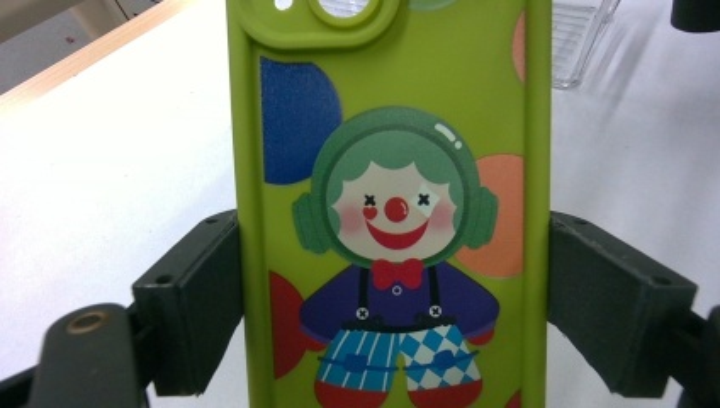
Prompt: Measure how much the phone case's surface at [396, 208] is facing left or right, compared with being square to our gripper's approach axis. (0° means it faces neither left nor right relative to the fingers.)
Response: left by 1 degree

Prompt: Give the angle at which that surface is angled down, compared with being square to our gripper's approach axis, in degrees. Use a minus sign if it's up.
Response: -13

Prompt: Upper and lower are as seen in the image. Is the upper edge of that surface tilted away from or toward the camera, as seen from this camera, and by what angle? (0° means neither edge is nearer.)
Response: toward by 6 degrees

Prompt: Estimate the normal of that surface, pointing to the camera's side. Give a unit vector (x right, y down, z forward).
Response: [-0.01, 0.09, -1.00]

